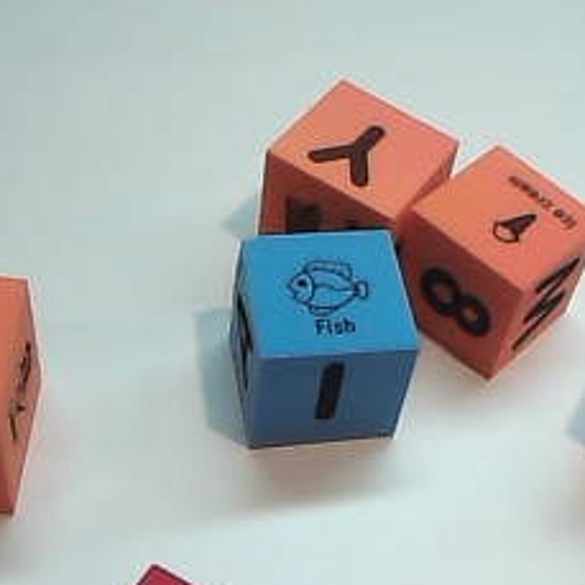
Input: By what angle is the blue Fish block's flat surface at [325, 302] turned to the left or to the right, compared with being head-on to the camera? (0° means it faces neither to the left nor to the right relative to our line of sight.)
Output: To the right by 8°
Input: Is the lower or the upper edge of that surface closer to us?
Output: The lower edge
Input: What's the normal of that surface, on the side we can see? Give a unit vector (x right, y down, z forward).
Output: x=0.09, y=-0.64, z=-0.77
